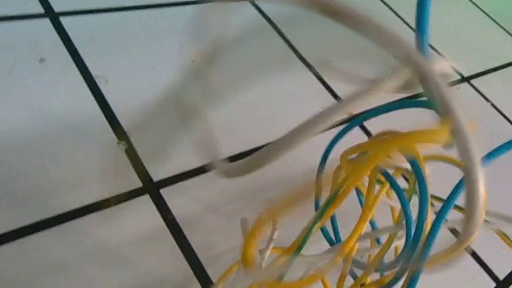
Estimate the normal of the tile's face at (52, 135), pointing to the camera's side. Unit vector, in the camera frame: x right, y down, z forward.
x=0.19, y=-0.64, z=-0.74

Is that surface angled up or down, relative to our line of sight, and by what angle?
Up by 41°

